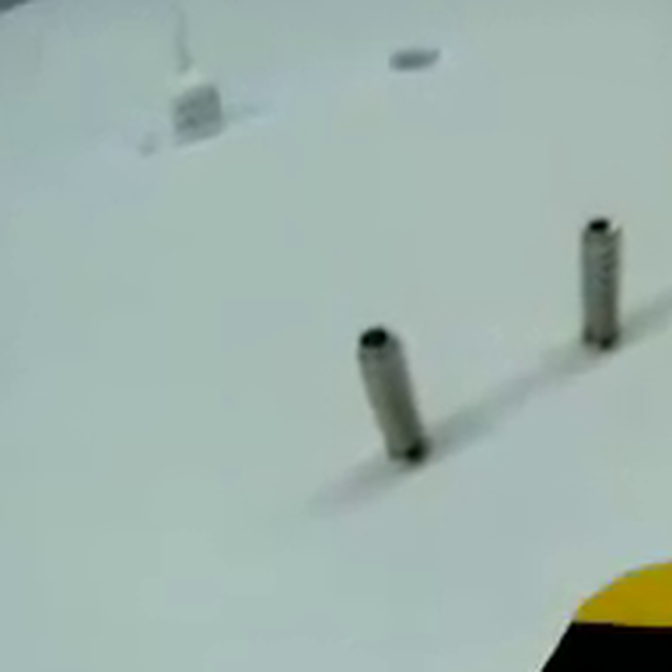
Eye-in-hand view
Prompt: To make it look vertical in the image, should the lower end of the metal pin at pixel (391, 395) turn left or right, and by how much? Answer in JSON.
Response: {"turn": "left", "degrees": 17}

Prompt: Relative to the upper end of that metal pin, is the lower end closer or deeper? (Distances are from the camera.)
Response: Deeper.

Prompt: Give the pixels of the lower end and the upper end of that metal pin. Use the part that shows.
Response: (413, 461) and (371, 327)

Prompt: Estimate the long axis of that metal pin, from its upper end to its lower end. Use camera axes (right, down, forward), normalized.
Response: [0.23, 0.72, 0.65]

